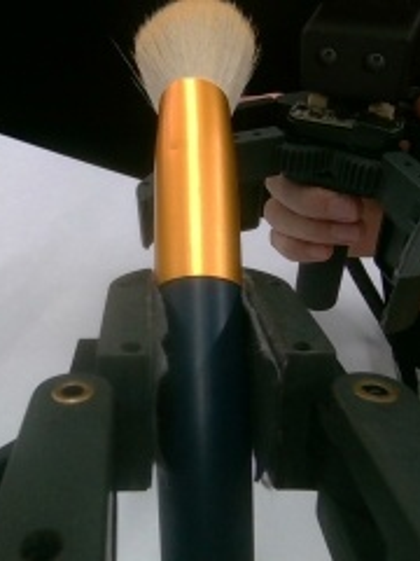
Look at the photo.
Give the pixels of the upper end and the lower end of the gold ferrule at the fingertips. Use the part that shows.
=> (196,77) and (194,282)
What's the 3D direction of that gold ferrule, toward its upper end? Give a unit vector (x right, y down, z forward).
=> x=0.00, y=-0.92, z=0.40
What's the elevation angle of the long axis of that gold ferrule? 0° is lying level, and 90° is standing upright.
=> 36°
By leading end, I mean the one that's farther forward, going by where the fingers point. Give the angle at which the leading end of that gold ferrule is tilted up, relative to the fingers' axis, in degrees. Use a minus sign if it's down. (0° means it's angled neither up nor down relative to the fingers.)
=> 49
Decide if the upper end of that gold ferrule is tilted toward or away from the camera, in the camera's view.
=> Away
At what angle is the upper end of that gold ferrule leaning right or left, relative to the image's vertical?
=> 0°
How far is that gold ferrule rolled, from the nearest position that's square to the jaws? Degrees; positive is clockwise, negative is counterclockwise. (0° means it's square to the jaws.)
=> 3
